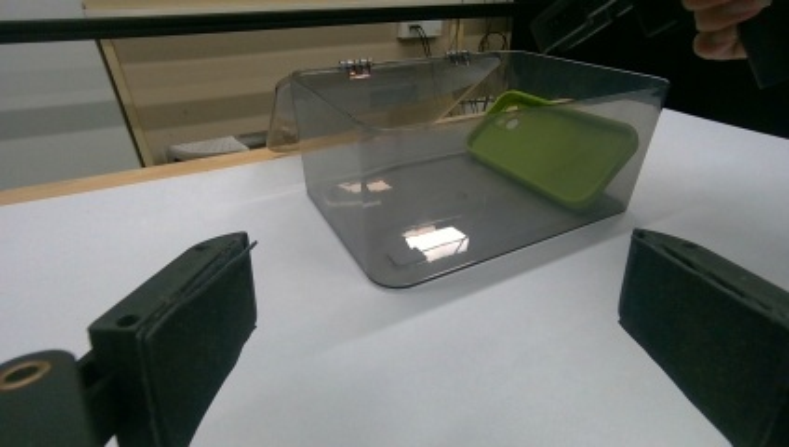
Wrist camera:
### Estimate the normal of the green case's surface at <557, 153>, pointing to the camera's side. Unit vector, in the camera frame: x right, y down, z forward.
[0.46, 0.46, -0.76]

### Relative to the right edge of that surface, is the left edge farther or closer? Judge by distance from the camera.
closer

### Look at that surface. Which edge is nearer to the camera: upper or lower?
upper

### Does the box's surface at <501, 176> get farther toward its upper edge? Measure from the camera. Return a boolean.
false

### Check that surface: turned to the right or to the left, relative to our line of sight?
right

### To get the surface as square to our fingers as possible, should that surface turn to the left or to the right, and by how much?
turn it 28 degrees left

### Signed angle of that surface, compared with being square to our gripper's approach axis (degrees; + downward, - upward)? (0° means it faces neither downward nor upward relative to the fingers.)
14

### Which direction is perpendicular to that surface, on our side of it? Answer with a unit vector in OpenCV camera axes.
[0.45, 0.46, -0.76]

